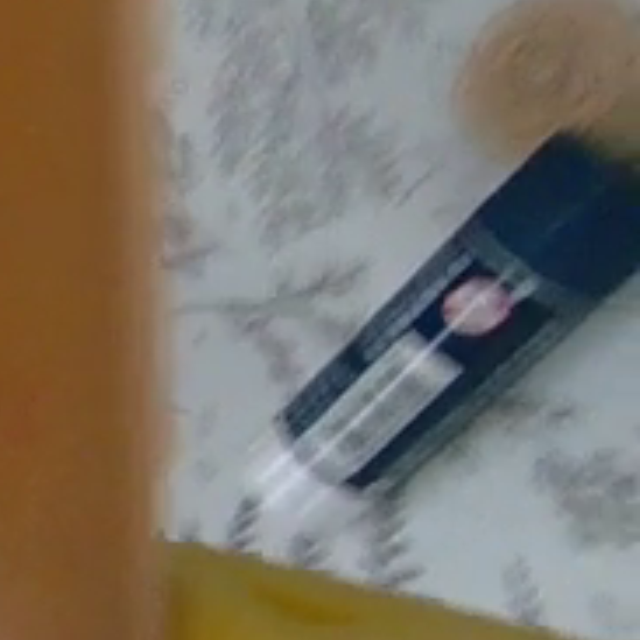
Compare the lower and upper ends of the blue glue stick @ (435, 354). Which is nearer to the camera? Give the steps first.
Ends: upper (623, 159); lower (263, 534)
Axis, lower to upper (right, down, forward): (0.58, -0.73, -0.36)
Result: Upper.
